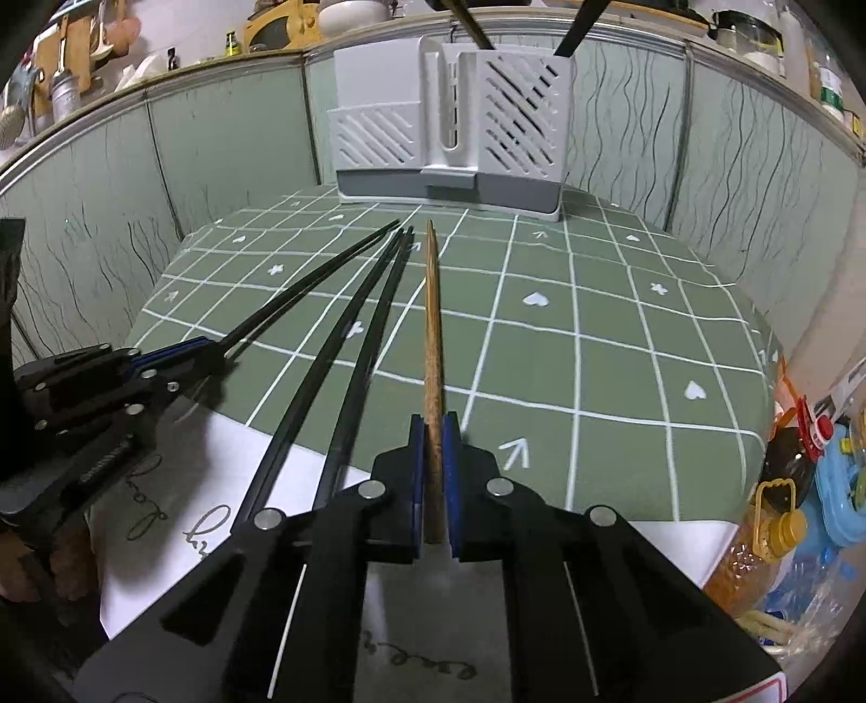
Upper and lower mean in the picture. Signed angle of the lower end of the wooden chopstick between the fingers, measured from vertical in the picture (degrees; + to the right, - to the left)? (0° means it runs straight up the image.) 1
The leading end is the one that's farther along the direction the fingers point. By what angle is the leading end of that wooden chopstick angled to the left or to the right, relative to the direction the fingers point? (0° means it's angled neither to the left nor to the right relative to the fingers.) 0 degrees
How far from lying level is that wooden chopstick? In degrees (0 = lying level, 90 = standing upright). 1 degree
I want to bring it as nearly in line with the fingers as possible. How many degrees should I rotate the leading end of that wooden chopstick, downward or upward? Turn it 28 degrees downward
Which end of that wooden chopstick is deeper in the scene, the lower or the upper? The upper end
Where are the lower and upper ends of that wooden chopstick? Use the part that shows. 435,543 and 431,220
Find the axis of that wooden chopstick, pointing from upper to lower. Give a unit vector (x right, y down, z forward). [0.01, 0.69, -0.73]
